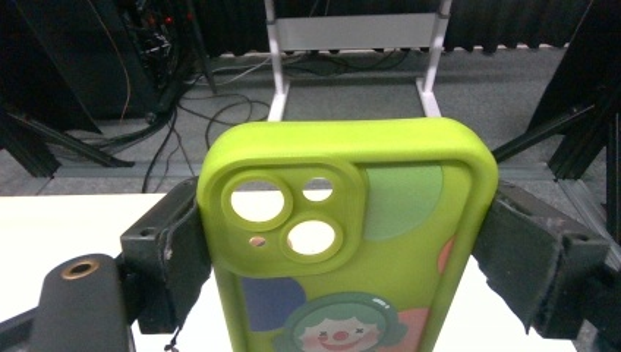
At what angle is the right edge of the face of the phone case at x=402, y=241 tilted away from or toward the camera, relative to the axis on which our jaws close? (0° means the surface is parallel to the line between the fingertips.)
away by 4°
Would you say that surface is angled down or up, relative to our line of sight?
down
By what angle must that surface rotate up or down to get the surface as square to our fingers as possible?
turn it up by 9°
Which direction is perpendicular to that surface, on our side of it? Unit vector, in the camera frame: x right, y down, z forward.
(0.07, 0.46, -0.89)
